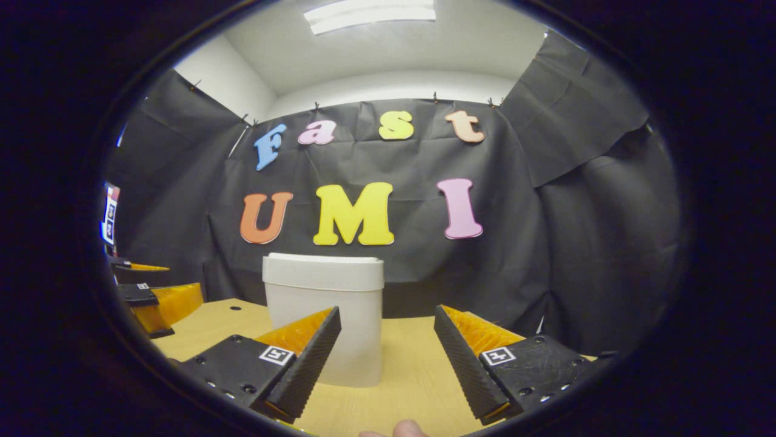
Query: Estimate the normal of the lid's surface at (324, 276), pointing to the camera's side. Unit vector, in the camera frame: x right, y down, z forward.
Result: [0.10, -0.20, -0.97]
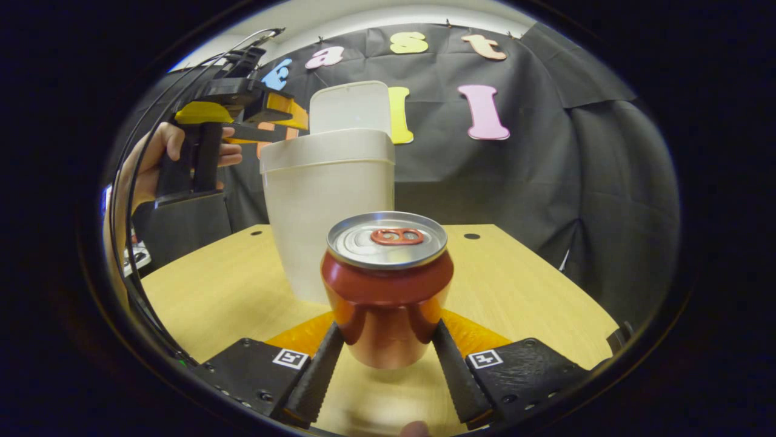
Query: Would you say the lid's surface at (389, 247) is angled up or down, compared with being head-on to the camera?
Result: up
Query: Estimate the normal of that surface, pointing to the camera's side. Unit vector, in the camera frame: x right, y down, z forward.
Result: [0.01, -0.90, -0.44]
